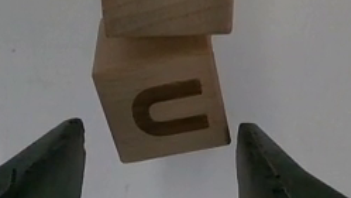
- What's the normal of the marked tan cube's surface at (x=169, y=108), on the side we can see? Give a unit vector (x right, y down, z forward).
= x=0.08, y=0.58, z=-0.81
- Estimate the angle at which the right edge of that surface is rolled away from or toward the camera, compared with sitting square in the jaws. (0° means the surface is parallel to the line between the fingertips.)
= 5 deg away
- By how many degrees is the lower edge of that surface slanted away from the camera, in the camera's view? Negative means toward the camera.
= 36
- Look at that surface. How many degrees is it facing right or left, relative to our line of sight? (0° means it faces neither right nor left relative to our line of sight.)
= 5 deg right
